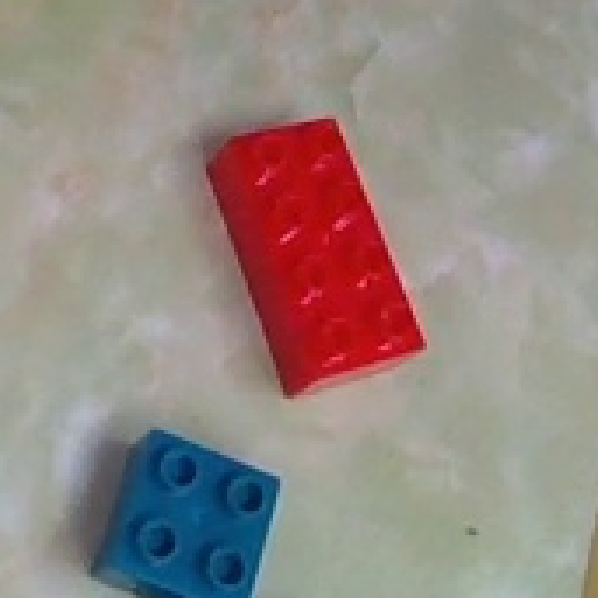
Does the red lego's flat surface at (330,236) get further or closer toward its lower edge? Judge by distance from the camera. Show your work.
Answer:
Normal (right, down, forward): [0.21, -0.26, -0.94]
Result: closer
